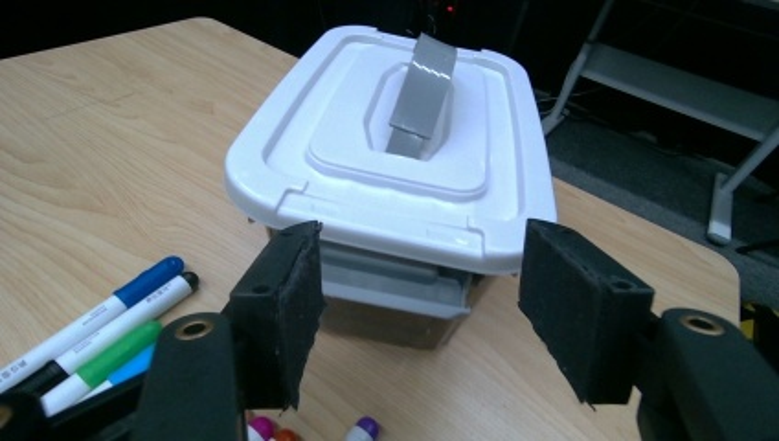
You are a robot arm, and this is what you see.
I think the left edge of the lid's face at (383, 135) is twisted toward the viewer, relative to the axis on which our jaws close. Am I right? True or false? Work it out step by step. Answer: Normal (right, down, forward): (0.16, -0.69, -0.70)
Line between the fingertips: (1.00, 0.01, 0.01)
Result: true
